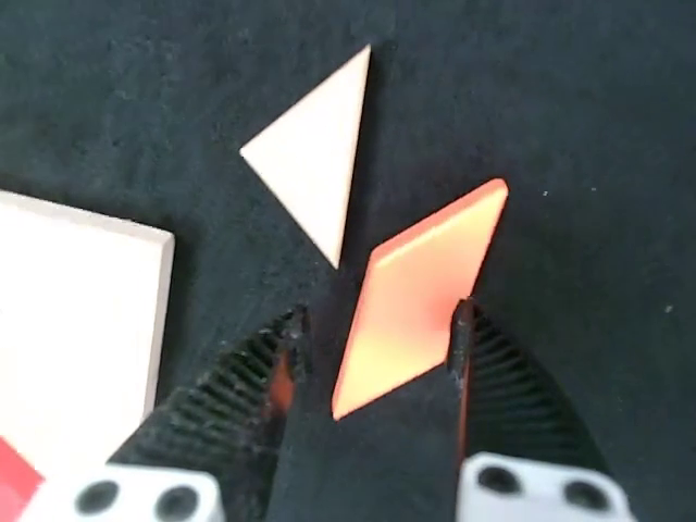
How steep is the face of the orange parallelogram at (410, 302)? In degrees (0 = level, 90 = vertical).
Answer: 3°
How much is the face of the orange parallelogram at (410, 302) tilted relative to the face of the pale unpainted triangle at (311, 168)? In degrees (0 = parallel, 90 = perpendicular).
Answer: 6°
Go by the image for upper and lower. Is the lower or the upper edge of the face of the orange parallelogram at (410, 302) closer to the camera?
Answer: upper
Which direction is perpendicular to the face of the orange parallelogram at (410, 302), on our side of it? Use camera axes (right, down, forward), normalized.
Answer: x=0.05, y=0.42, z=-0.91
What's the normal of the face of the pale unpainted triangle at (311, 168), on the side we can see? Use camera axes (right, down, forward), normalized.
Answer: x=-0.05, y=0.37, z=-0.93
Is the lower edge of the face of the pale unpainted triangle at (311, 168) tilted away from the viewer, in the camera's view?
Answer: yes
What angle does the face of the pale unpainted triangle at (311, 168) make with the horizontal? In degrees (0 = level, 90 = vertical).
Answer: 4°
